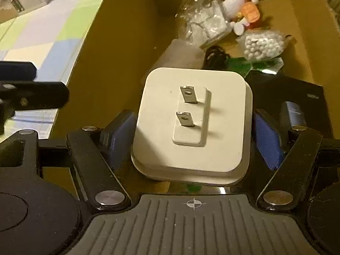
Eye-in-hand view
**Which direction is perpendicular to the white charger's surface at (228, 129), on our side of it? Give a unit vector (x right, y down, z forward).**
x=-0.14, y=-0.34, z=-0.93

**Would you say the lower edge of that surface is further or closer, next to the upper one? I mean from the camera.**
closer

